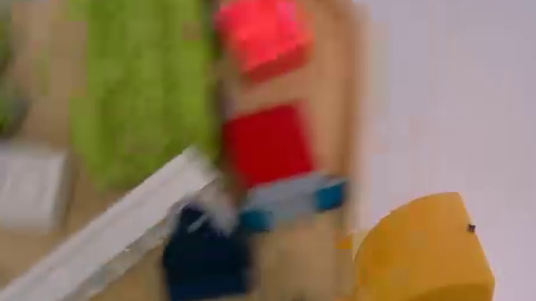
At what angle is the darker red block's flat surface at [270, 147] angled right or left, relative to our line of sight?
2° left

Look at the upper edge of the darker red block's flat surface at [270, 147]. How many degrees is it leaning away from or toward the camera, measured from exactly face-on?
1° toward

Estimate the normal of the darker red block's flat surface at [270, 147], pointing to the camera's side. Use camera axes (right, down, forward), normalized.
[-0.03, 0.02, -1.00]

